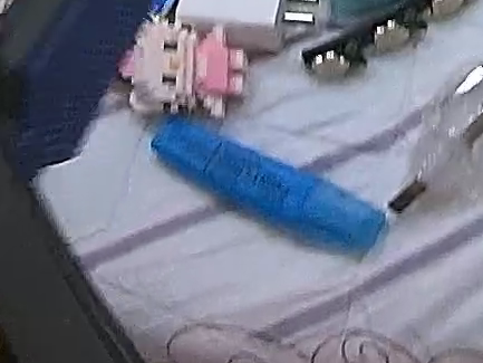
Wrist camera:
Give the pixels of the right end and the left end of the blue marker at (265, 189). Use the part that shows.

(380, 238) and (156, 131)

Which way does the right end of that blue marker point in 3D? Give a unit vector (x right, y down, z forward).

[0.81, 0.41, -0.42]

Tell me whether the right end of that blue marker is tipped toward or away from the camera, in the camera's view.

toward

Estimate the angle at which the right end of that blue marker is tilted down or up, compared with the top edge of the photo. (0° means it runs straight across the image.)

down by 26°

